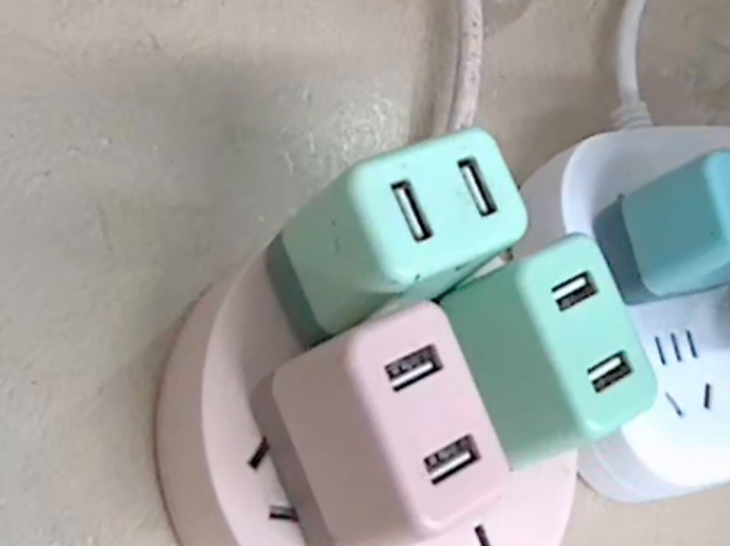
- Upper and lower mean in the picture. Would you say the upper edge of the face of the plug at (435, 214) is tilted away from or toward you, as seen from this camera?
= away
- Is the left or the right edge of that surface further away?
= right
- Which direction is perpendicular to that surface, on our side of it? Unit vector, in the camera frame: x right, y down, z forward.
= [0.45, -0.33, -0.83]
